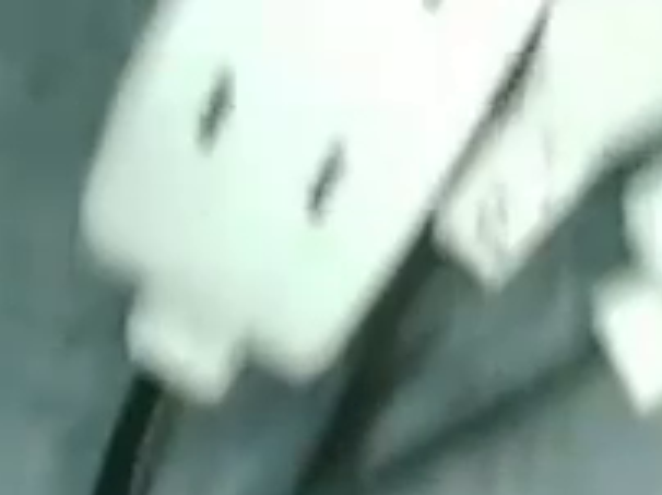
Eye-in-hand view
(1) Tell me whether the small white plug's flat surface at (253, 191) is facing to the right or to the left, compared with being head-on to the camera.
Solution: left
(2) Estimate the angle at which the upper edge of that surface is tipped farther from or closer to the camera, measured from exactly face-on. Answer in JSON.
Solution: {"direction": "closer", "degrees": 7}
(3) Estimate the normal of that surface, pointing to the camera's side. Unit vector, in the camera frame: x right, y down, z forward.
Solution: [-0.13, 0.14, -0.98]
